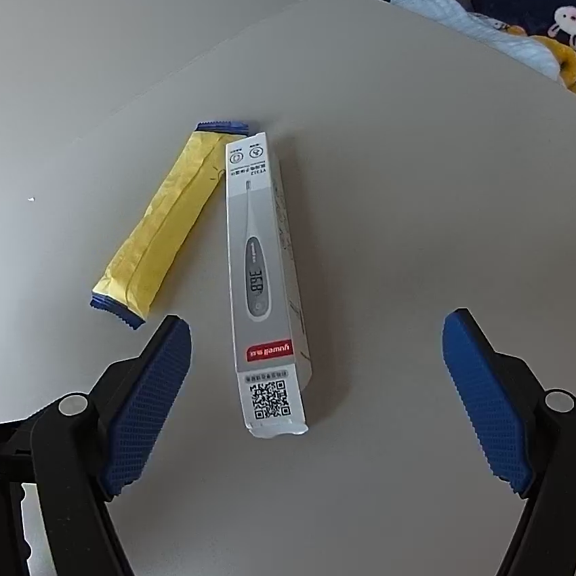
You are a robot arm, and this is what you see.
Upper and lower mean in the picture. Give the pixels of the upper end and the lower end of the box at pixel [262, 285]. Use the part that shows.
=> [250, 133] and [279, 436]
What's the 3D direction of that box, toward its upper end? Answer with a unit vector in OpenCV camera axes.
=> (-0.11, -0.89, 0.44)
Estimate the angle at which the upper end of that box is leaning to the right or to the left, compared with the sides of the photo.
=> left by 6 deg
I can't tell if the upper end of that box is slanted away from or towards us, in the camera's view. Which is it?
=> away
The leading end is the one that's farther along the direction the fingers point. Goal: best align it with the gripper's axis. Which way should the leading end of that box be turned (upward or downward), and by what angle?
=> turn it down by 39 deg
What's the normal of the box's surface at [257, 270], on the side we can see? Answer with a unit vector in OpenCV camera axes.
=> (-0.27, -0.41, -0.87)
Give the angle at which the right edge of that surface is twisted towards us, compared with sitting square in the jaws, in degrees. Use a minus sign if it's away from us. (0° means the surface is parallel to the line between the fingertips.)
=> 13
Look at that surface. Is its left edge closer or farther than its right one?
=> farther
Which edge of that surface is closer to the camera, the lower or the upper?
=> lower
